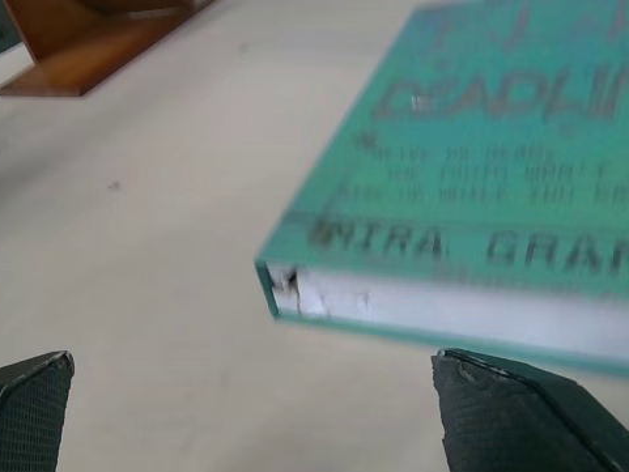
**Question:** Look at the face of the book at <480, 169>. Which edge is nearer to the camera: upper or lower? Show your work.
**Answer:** Normal (right, down, forward): (-0.19, -0.78, -0.59)
Result: Lower.

